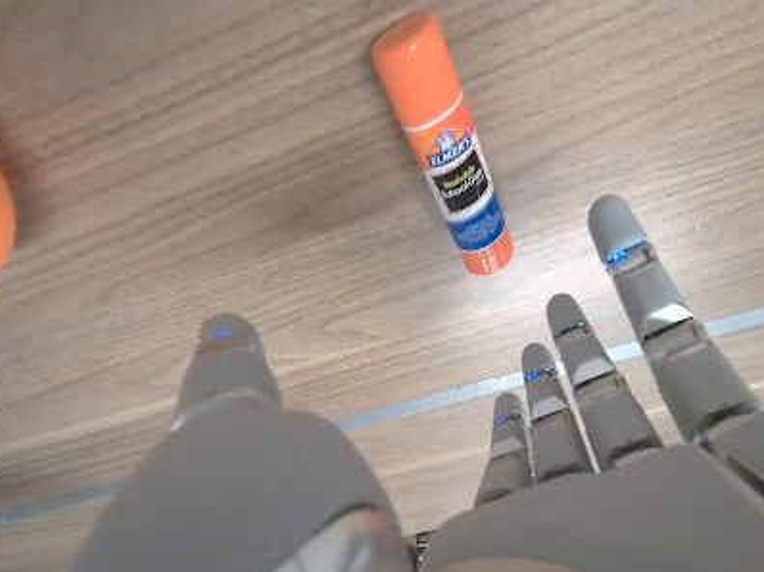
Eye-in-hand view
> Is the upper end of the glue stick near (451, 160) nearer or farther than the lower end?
nearer
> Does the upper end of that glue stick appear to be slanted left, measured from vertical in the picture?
yep
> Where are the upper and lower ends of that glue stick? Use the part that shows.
(395, 23) and (497, 272)
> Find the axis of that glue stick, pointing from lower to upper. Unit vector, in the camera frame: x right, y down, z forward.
x=-0.49, y=-0.64, z=-0.58
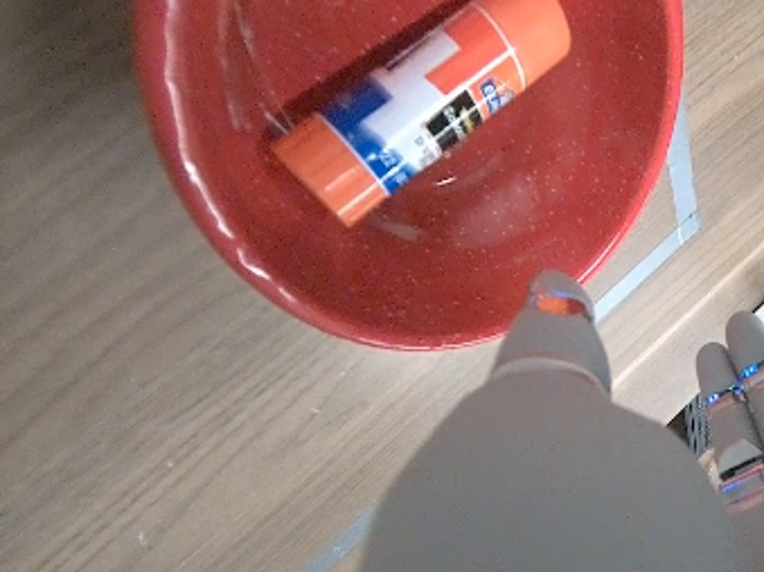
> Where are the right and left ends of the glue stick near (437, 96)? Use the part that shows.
(565, 17) and (299, 180)
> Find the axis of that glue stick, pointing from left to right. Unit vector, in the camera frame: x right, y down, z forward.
x=0.77, y=-0.63, z=0.03
